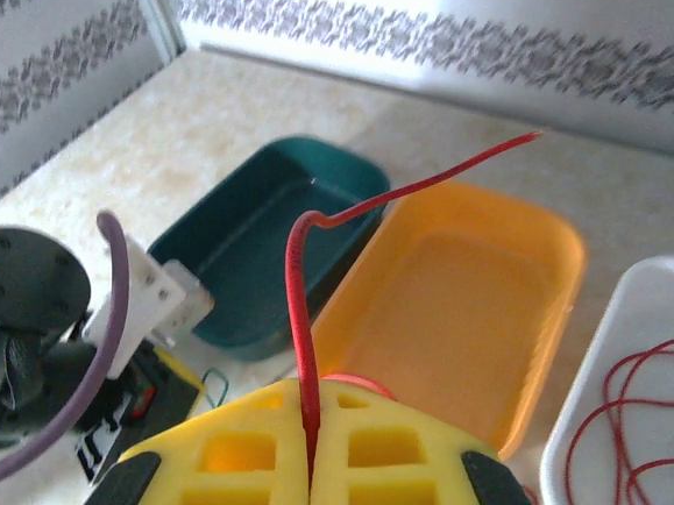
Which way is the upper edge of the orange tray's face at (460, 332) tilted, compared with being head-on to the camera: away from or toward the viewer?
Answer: away from the viewer
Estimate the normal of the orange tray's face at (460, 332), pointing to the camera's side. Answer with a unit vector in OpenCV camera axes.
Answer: [-0.11, -0.58, -0.81]
